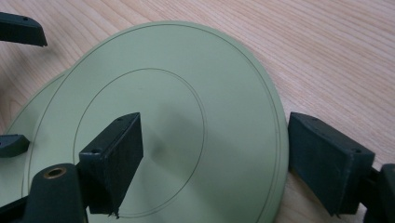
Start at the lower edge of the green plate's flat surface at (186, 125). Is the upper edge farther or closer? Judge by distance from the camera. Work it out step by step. Normal (right, down, forward): x=-0.25, y=-0.29, z=-0.92
Result: farther
